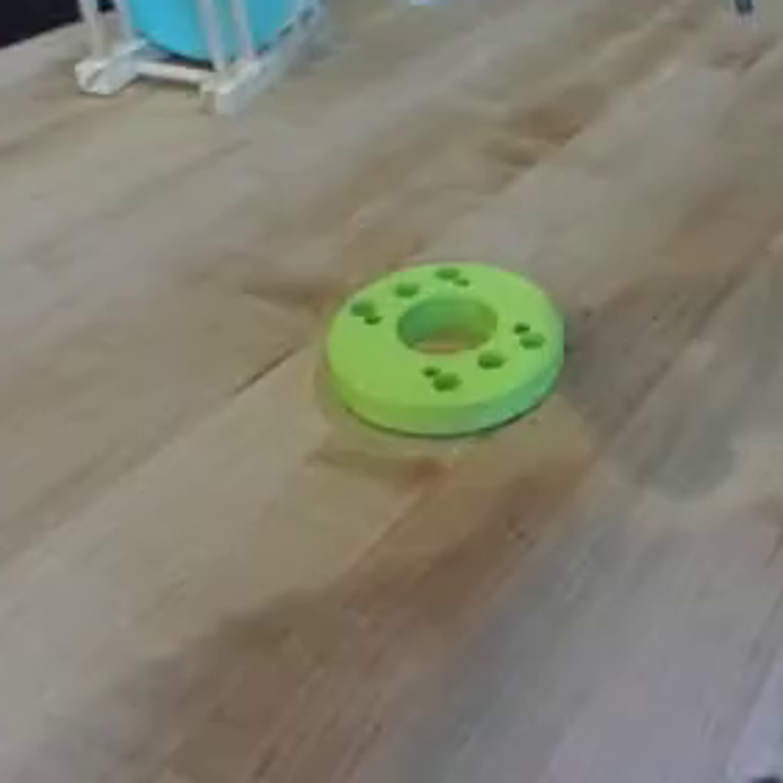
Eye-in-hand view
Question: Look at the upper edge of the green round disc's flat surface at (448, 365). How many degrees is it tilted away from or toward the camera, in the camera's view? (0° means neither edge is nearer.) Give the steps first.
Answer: Normal (right, down, forward): (-0.13, -0.72, -0.68)
Result: 48 degrees away from the camera

